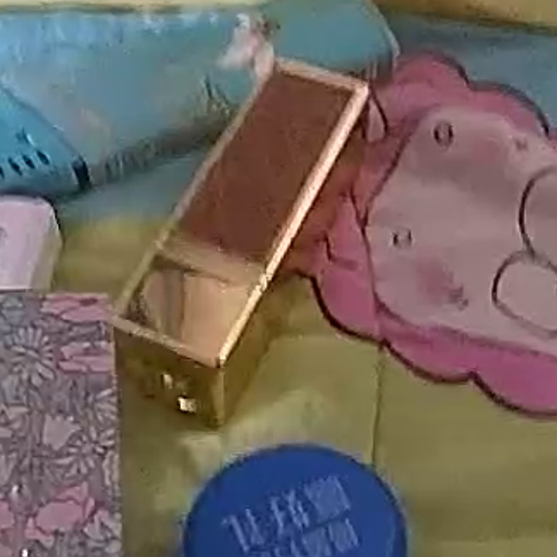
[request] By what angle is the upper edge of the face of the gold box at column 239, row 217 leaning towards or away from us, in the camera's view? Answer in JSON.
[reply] {"direction": "away", "degrees": 39}
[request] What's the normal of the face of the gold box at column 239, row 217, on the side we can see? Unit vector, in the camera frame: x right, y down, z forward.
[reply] (0.02, -0.58, -0.81)
